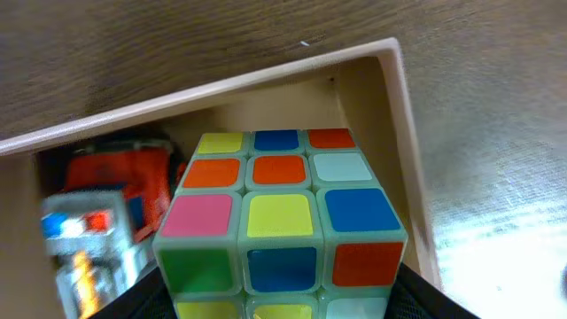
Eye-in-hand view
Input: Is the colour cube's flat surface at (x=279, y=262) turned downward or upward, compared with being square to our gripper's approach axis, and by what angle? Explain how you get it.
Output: Normal (right, down, forward): x=0.03, y=0.47, z=-0.88
Fingers: x=0.01, y=-0.44, z=0.90
Result: 2° down
